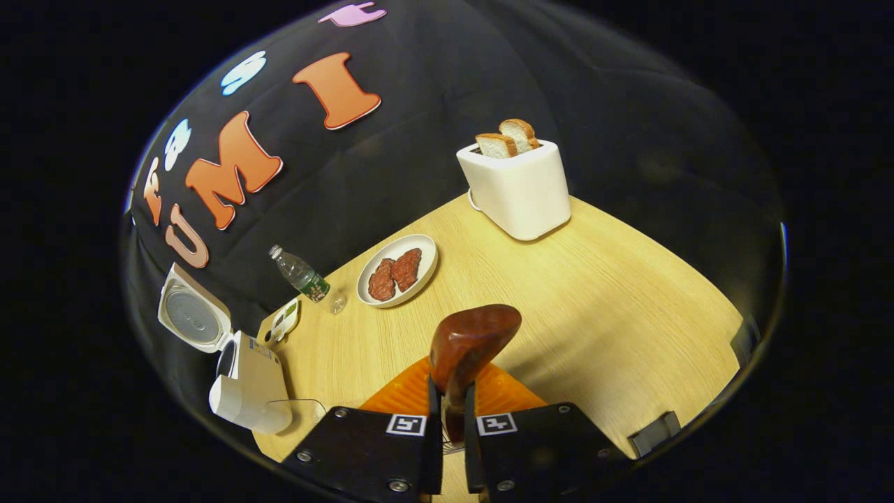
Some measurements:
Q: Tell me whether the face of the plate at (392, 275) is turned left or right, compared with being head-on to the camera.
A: Left
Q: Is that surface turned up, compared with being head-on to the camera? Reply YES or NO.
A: YES
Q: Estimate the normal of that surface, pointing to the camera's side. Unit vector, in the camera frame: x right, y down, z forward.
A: [-0.45, -0.64, -0.62]
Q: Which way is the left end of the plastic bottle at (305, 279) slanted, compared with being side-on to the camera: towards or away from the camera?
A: Towards
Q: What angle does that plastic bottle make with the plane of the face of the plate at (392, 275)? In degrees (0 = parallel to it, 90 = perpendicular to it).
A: 81 deg
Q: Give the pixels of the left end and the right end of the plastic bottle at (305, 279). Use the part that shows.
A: (272, 247) and (342, 309)
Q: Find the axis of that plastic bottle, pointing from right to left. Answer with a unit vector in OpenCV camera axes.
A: [-0.51, -0.71, -0.48]
